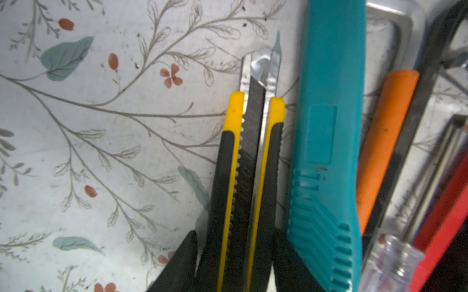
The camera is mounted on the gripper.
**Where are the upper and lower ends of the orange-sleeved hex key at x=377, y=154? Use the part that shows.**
x=401, y=69 and x=355, y=231

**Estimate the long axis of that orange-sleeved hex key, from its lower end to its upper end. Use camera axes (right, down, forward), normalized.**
x=0.22, y=-0.97, z=-0.08

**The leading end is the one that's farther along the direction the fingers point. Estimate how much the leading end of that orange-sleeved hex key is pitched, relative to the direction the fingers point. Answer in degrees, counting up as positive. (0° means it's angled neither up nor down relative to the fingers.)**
68

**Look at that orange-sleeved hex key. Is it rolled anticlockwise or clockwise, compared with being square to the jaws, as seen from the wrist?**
clockwise

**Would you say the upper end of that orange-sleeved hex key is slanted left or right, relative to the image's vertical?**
right

